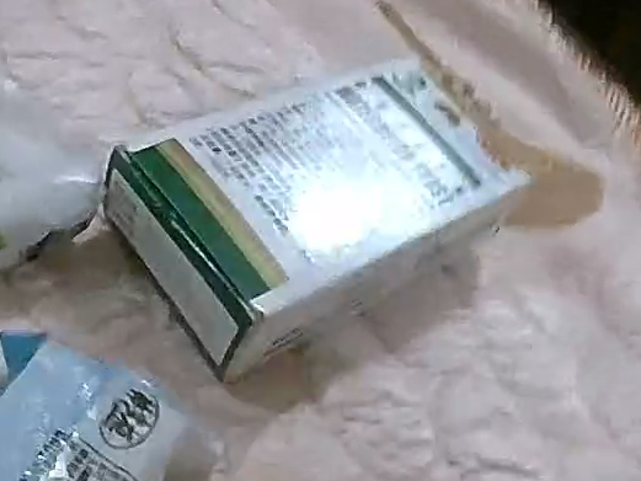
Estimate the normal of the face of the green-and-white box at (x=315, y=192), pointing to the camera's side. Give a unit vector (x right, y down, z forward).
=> [0.36, -0.59, -0.72]
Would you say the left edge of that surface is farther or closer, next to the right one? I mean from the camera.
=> Closer.
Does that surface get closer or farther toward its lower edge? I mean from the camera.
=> Closer.
